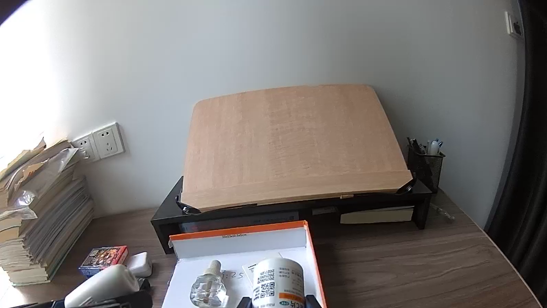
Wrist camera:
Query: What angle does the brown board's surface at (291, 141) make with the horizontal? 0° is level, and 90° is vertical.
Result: 35 deg.
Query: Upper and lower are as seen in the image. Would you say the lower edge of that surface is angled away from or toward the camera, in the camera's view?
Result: Toward the camera.
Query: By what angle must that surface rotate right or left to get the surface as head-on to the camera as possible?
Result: Turn it right by 3 deg.
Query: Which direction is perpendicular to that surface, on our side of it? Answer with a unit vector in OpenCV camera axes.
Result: (-0.10, -0.60, -0.80)
